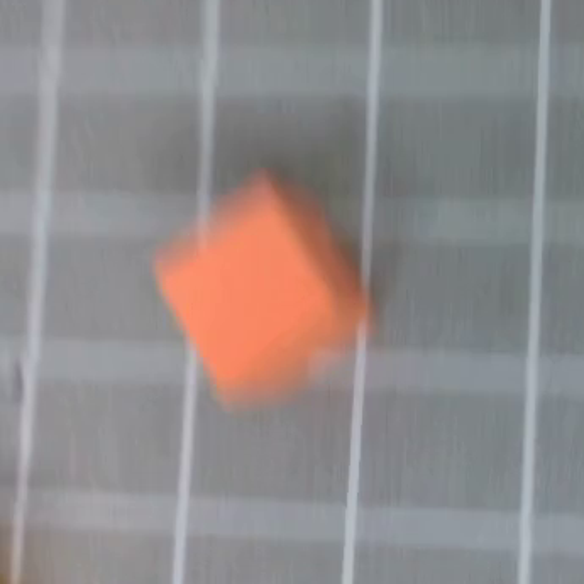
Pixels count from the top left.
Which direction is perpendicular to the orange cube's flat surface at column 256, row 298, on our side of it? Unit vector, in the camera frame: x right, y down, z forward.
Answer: [-0.34, -0.09, -0.93]
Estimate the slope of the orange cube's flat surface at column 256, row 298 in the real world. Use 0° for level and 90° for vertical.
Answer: 2 deg.
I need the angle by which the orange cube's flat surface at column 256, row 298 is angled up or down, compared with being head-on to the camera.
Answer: 5 deg up.
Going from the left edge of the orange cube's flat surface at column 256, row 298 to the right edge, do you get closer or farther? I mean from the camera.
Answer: Closer.
